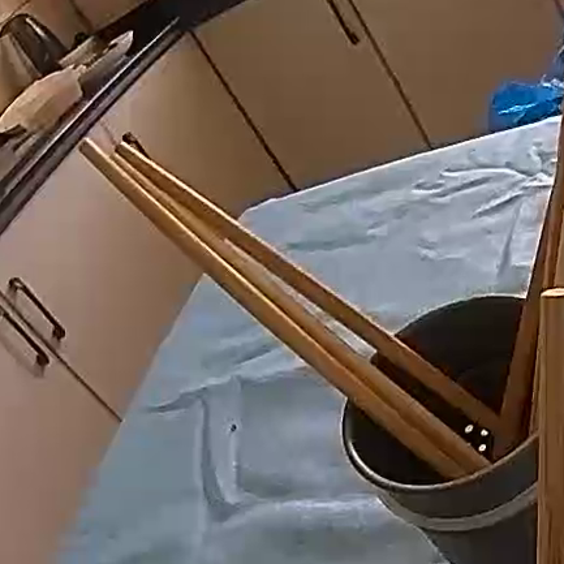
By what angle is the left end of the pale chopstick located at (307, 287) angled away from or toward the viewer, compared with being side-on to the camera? toward by 5 deg
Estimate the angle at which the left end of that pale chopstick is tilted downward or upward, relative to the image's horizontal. up by 36 deg
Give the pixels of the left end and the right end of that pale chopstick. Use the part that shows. (118, 147) and (500, 426)
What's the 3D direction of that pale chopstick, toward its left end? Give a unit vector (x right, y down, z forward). (-0.81, -0.58, -0.04)
